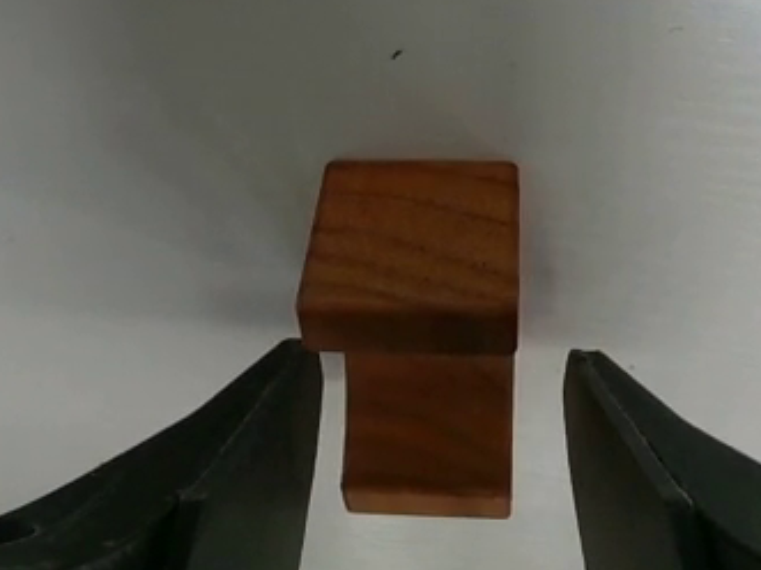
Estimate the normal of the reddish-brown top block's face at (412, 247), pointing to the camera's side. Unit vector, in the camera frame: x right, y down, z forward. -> x=-0.11, y=-0.52, z=-0.84
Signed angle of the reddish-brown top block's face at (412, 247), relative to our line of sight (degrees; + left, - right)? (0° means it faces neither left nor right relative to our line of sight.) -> 6
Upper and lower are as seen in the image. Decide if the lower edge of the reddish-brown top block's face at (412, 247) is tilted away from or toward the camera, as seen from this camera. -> Toward
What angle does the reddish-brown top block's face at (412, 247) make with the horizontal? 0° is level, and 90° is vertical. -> 82 deg
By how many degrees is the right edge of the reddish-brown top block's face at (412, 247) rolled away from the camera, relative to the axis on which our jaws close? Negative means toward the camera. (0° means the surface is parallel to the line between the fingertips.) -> -3
